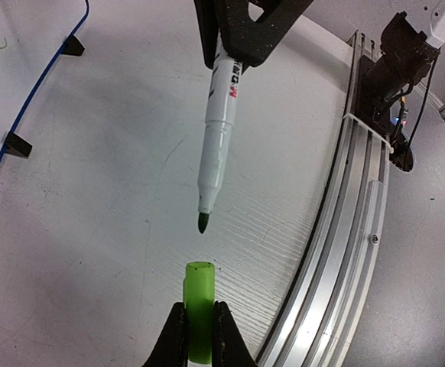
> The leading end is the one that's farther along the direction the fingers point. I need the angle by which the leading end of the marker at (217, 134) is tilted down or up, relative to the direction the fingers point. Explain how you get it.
Ends: upper (231, 36); lower (202, 232)
Axis, lower to upper (right, down, forward): x=0.15, y=-0.99, z=0.04
Fingers: x=-0.06, y=-0.45, z=0.89
Result: 62° up
